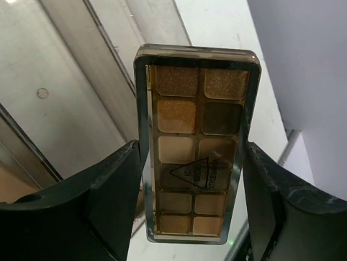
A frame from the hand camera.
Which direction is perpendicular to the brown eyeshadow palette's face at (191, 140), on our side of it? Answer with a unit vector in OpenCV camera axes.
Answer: [-0.08, 0.60, -0.80]
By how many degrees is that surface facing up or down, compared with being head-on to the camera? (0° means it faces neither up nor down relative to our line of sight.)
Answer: Down by 39°
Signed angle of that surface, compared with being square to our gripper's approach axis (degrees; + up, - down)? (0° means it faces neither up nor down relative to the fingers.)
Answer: 17
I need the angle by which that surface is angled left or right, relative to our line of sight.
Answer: Left by 2°
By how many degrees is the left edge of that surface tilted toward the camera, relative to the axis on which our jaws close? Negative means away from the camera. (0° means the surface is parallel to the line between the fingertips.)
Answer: 1
